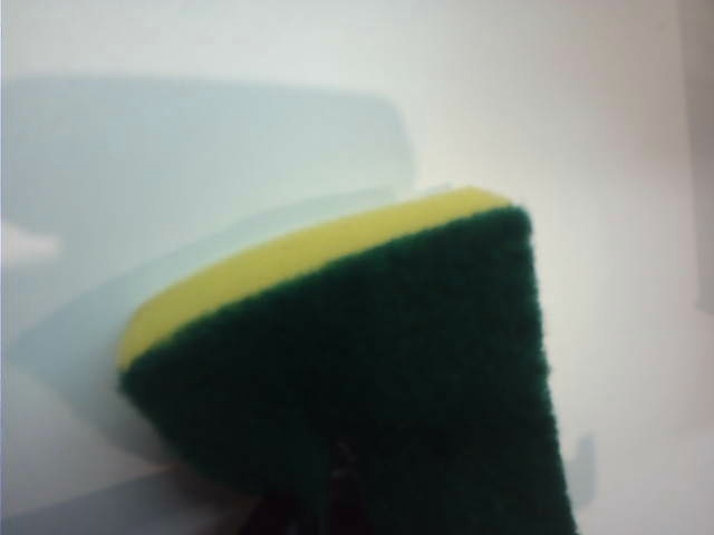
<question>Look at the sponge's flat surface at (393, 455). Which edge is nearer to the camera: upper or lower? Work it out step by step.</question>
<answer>Normal (right, down, forward): x=0.40, y=0.10, z=-0.91
Result: Upper</answer>
